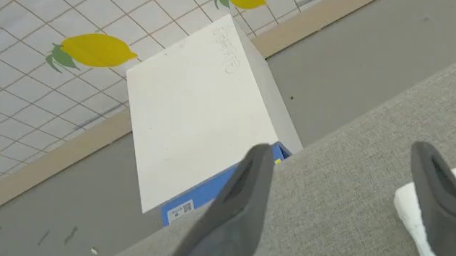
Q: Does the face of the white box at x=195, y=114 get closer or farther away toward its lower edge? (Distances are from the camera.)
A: Closer.
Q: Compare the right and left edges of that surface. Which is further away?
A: Left.
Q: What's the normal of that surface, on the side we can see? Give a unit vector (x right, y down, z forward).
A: (-0.51, -0.40, -0.76)
